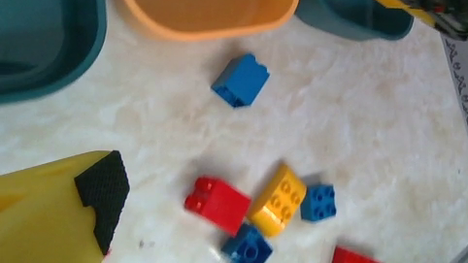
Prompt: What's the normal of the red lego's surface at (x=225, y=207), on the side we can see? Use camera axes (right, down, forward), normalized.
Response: (0.45, 0.01, -0.89)

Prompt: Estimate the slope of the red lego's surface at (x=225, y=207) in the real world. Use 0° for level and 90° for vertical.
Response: 1 degree.

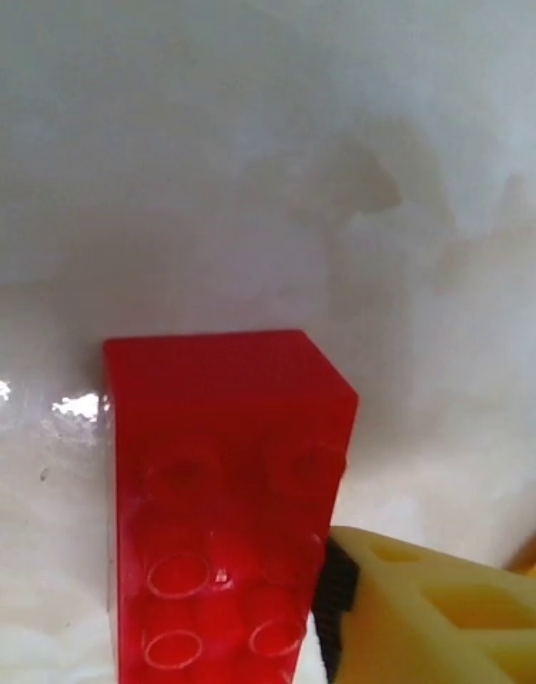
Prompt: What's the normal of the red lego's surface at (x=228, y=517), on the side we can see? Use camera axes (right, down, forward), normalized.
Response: (0.33, 0.40, -0.85)

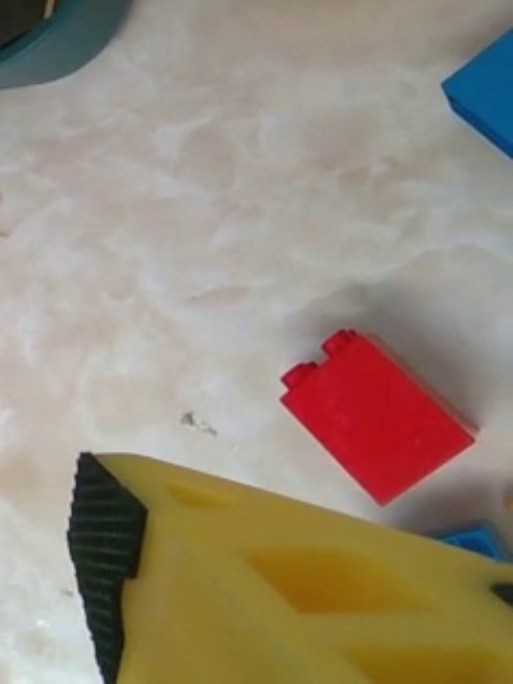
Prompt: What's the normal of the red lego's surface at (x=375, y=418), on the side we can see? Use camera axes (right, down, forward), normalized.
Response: (-0.25, 0.01, -0.97)

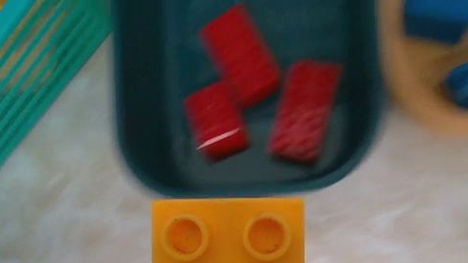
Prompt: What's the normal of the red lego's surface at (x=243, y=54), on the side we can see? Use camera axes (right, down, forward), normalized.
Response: (-0.25, -0.26, -0.93)

